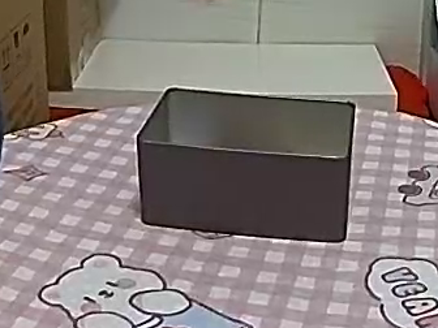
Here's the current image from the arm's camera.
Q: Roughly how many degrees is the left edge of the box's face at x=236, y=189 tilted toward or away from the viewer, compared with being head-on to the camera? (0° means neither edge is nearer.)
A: 10° away
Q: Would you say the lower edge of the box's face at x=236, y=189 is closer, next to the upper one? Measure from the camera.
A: no
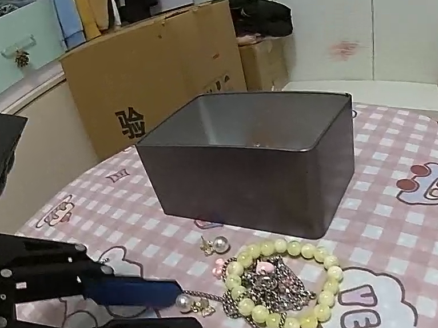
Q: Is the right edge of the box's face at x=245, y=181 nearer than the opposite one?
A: yes
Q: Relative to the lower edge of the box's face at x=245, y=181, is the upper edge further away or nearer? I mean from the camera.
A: nearer
